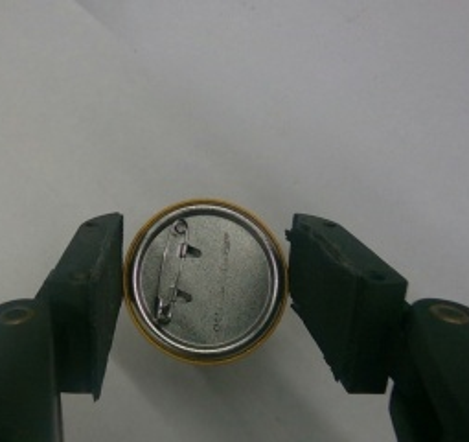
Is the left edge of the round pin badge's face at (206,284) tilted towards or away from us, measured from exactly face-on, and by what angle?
5° towards
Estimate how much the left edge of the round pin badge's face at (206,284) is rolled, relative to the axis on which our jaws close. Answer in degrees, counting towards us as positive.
-1
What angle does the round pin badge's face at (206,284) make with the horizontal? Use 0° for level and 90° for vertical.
5°
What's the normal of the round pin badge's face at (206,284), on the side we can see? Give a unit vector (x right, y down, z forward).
[0.15, -0.23, -0.96]
